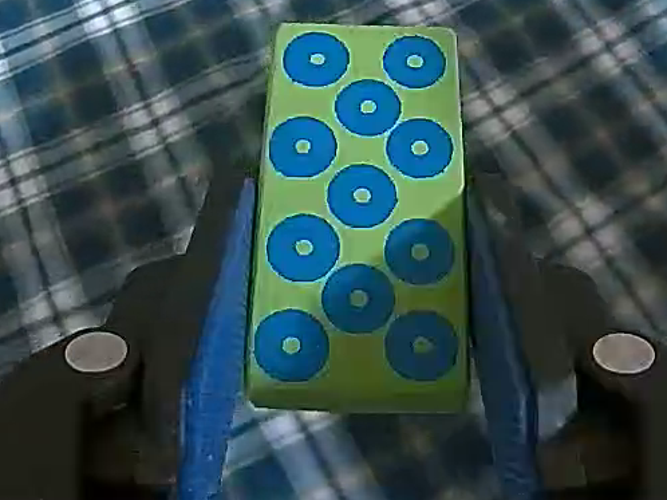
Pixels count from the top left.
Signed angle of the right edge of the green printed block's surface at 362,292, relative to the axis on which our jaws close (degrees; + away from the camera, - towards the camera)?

-1

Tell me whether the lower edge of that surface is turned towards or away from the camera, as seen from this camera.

Towards the camera.

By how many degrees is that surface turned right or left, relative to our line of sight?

0 deg.

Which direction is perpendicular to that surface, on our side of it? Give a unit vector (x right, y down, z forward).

x=-0.02, y=-0.22, z=-0.97

